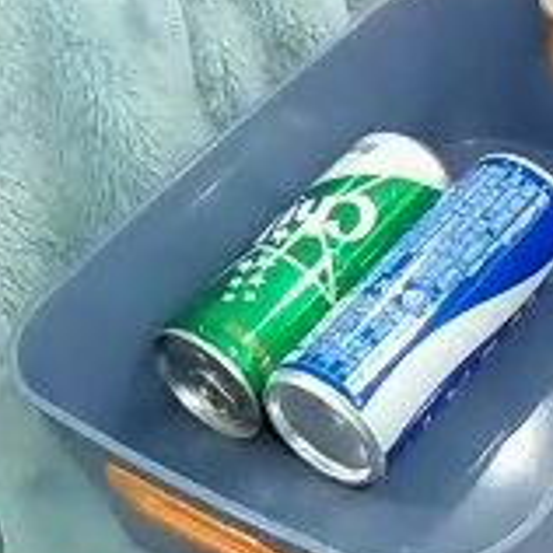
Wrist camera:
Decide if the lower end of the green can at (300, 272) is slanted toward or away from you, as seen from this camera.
toward
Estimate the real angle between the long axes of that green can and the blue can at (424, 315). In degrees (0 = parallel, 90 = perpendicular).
2°
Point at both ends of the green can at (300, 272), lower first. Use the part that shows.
(179, 402) and (423, 143)
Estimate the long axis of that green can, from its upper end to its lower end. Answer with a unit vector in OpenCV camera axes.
[-0.61, 0.65, -0.46]
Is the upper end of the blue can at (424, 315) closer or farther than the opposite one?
farther
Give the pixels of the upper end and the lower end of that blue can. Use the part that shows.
(552, 177) and (296, 454)
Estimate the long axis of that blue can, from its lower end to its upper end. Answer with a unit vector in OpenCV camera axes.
[0.63, -0.64, 0.45]
